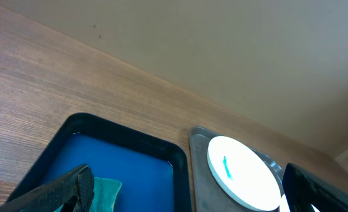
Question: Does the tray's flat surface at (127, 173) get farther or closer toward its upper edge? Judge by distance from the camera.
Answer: farther

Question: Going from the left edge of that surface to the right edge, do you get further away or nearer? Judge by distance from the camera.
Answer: further away

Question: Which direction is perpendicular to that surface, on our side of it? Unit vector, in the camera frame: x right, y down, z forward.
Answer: (0.46, -0.74, -0.49)

